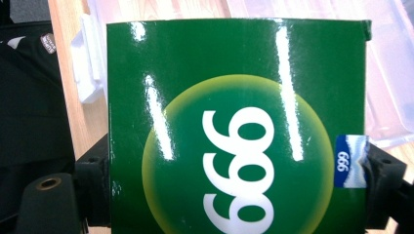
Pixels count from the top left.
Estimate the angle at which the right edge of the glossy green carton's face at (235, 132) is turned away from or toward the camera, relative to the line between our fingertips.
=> 0°.
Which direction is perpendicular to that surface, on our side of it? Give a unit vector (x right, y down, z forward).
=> [0.00, 0.03, -1.00]
